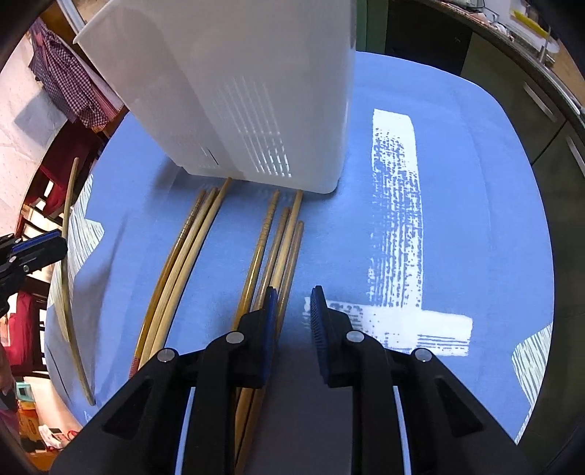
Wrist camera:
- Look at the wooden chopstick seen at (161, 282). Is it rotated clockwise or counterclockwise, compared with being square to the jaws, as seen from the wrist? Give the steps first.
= Ends: upper (206, 190); lower (131, 379)
Axis, lower to upper (right, down, forward): x=0.36, y=-0.89, z=0.29
Fingers: x=-0.01, y=-0.24, z=0.97
Result: Clockwise
